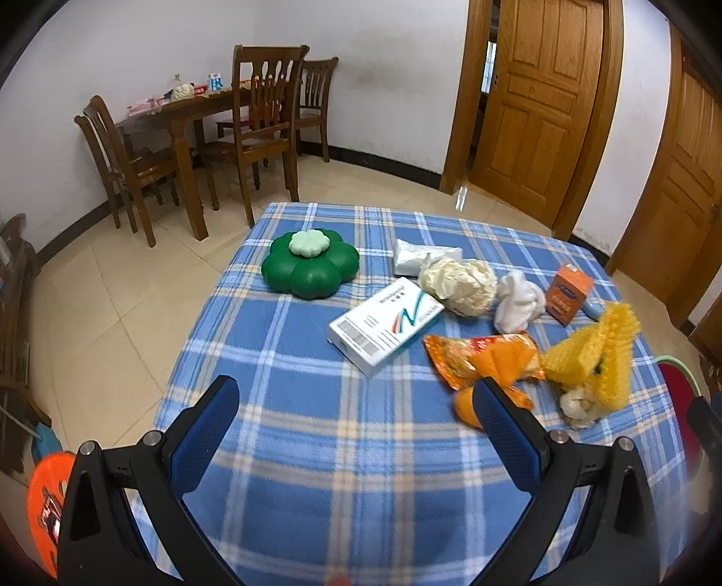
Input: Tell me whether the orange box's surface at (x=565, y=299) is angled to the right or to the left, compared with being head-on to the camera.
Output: left
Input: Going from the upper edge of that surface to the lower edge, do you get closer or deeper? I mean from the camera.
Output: deeper
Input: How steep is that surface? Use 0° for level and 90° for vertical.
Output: 88°
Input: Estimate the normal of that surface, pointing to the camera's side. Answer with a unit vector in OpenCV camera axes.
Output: [-0.79, 0.37, -0.49]
